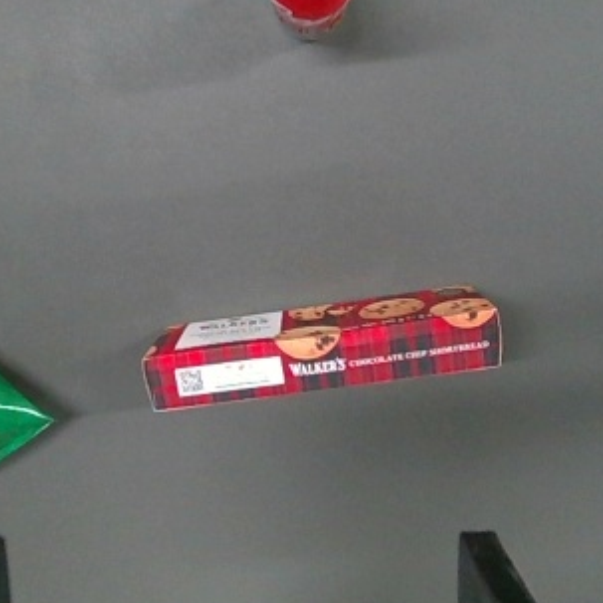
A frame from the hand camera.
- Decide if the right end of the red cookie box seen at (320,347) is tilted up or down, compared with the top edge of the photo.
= Up
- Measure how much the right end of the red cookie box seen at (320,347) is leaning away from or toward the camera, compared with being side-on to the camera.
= 3 degrees away
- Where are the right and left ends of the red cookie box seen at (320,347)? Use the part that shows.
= (499,319) and (144,374)
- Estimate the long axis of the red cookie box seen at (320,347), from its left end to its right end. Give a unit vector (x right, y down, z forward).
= (0.99, -0.15, 0.04)
